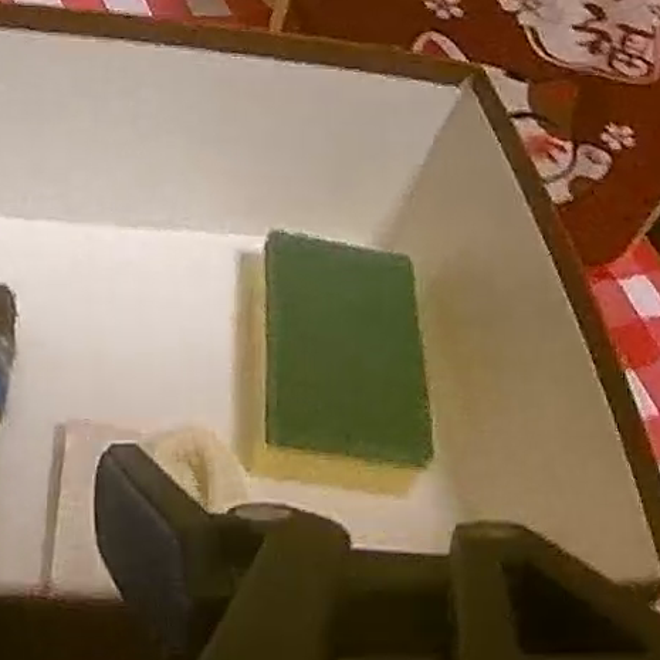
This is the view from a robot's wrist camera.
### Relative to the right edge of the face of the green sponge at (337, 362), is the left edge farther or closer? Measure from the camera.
Closer

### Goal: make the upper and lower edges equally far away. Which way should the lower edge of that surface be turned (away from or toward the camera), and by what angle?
Turn it away from the camera by 37 deg

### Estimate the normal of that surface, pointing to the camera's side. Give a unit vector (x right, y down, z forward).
(0.34, -0.59, -0.73)

